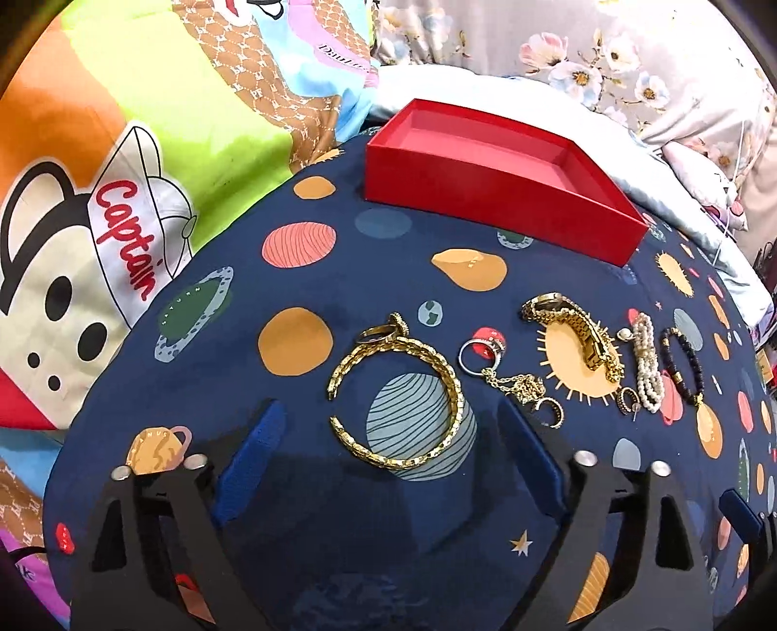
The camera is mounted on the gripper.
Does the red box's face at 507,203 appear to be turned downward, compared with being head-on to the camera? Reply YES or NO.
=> YES
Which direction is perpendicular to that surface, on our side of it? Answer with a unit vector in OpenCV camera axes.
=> x=-0.22, y=0.77, z=-0.60
